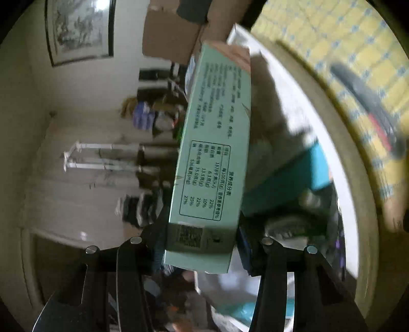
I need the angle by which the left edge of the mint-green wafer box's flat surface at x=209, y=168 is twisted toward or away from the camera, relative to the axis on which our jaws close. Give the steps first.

Normal (right, down, forward): (-0.02, -0.21, -0.98)
Line between the fingertips: (1.00, 0.00, 0.03)
Result: away from the camera by 2 deg

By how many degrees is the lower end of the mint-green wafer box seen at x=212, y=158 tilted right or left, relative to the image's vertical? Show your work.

Ends: lower x=196, y=272; upper x=224, y=45
Result: left by 7 deg

